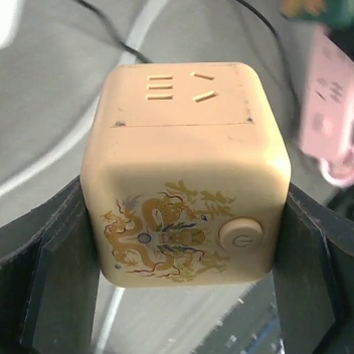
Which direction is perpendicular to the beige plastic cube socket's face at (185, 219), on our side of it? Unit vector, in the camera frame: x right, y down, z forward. [0.02, 0.63, -0.78]
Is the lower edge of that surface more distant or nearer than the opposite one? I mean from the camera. More distant.
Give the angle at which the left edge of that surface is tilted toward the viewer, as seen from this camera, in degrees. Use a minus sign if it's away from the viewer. 3
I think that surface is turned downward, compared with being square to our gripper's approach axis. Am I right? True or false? False.
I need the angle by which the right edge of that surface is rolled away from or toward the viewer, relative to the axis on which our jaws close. 3 degrees away.
